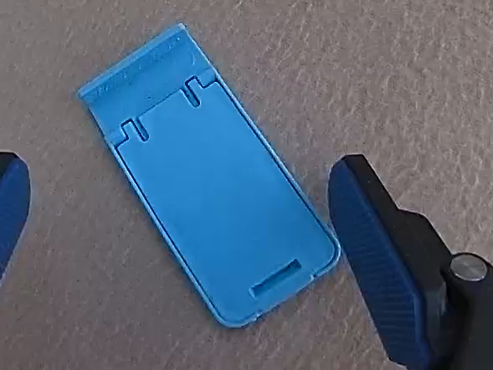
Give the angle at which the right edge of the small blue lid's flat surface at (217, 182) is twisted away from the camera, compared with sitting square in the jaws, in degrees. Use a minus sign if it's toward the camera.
-12
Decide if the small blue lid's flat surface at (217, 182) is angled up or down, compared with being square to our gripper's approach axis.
up
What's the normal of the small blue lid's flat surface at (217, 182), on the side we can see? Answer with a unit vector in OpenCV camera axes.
[-0.08, -0.12, -0.99]
